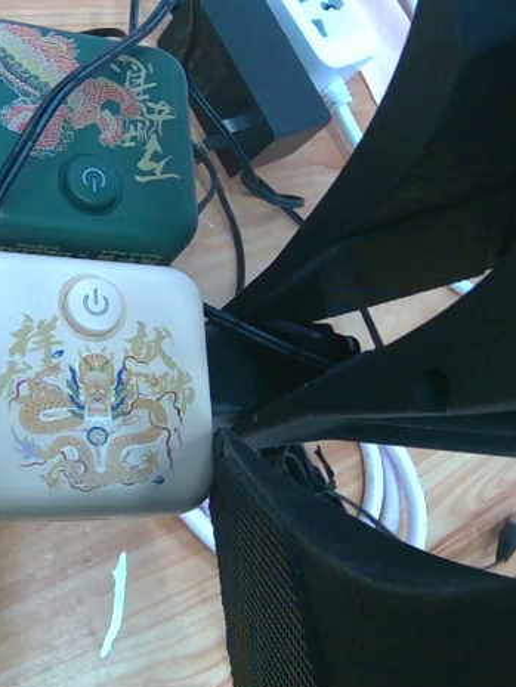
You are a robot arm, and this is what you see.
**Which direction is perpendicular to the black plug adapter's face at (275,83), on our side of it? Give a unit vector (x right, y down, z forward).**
x=0.61, y=-0.29, z=-0.73

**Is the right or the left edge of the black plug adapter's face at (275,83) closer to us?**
Left

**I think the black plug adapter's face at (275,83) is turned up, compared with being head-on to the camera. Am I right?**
Yes

